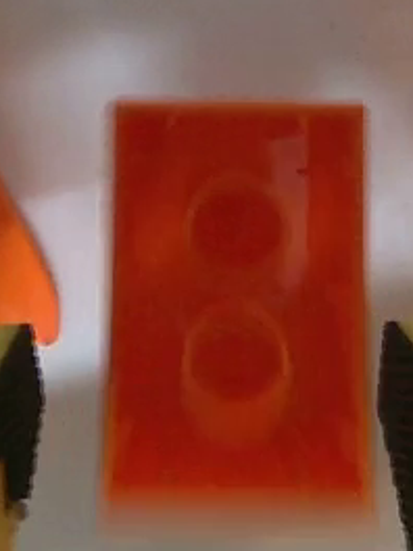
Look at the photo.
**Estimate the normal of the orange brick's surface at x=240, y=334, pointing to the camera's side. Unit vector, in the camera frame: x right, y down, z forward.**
x=0.00, y=0.24, z=-0.97

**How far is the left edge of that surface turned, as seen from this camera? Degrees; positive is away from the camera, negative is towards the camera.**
-2

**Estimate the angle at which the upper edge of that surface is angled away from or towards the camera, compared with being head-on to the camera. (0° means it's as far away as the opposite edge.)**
Towards by 18 degrees

